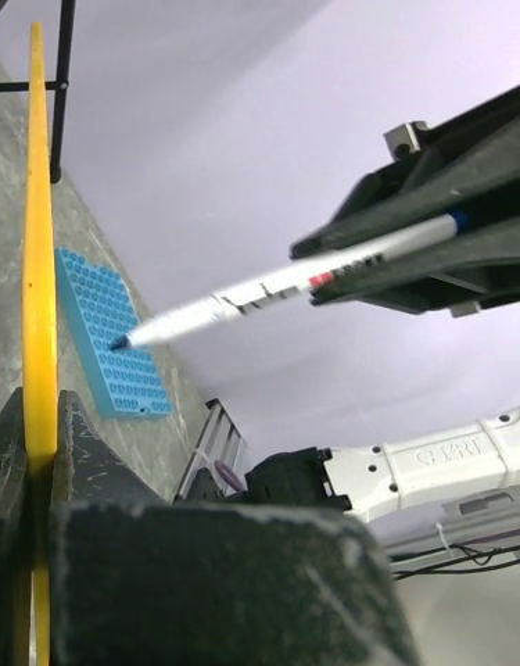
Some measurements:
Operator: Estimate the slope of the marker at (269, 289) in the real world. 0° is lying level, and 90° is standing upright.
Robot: 49°
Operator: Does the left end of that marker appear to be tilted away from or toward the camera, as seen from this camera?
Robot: toward
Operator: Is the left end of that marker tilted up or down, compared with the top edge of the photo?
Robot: down
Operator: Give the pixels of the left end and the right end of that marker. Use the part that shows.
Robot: (109, 346) and (467, 219)
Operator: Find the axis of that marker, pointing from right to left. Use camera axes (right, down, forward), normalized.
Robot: [-0.81, 0.32, -0.50]
